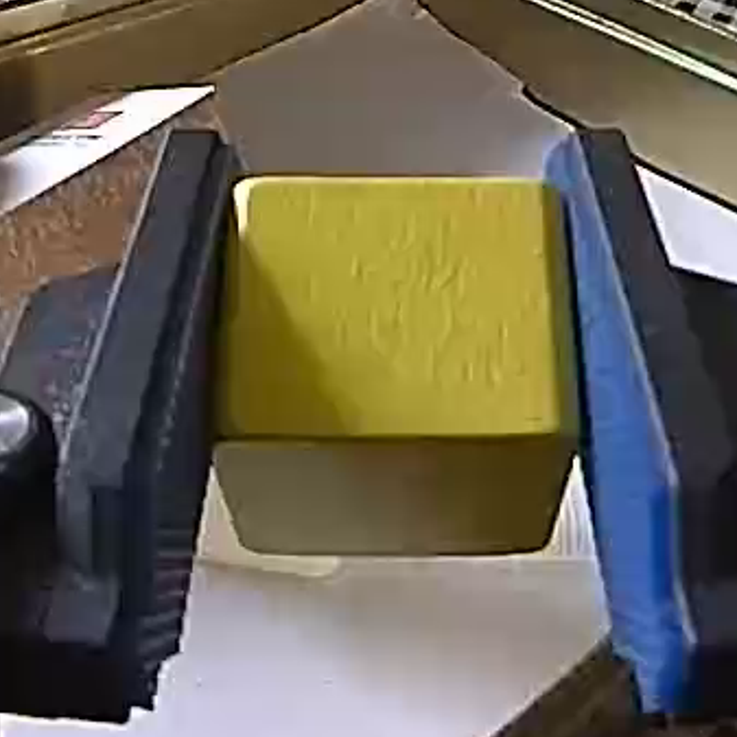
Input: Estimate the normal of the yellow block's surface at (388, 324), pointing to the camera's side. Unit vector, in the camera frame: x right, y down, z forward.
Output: [-0.03, -0.37, -0.93]
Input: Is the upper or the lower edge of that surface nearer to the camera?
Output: The lower edge.
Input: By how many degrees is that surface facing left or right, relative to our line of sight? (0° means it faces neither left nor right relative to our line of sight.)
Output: 1 deg left.
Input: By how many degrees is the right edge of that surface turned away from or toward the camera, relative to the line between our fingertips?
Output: 1 deg toward the camera.
